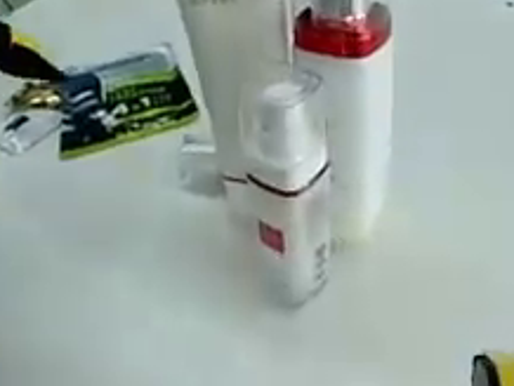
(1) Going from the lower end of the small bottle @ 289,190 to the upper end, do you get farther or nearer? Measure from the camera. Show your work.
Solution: Ends: upper 275,77; lower 299,304
Axis, lower to upper (right, down, forward): (-0.12, -0.80, -0.59)
Result: Nearer.
